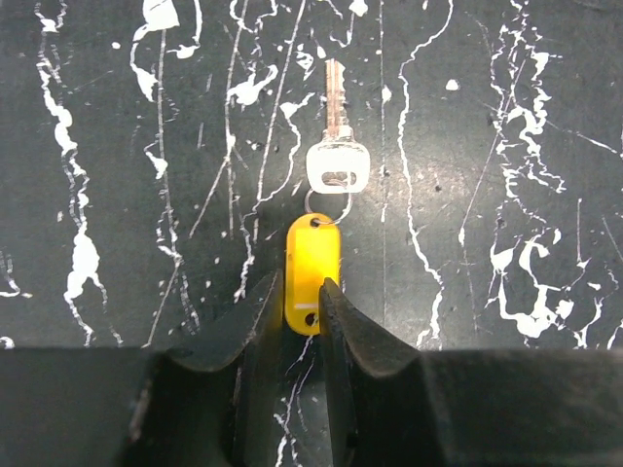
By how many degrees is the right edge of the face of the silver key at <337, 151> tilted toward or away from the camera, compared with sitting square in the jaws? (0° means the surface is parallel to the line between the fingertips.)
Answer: 0 degrees
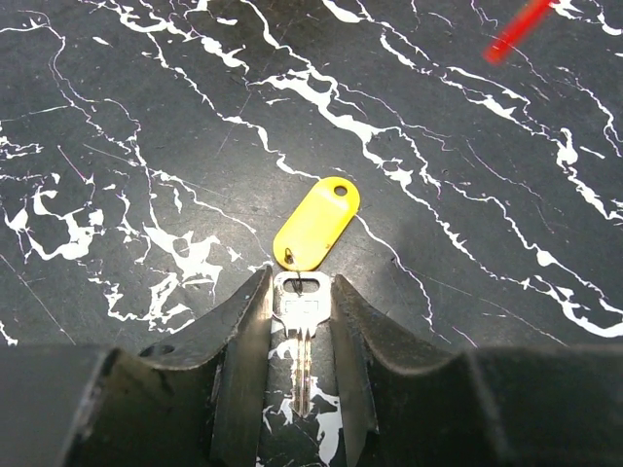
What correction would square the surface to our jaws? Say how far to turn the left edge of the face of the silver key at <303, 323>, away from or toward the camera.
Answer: 0 degrees
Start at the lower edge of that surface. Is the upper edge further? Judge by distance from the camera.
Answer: yes
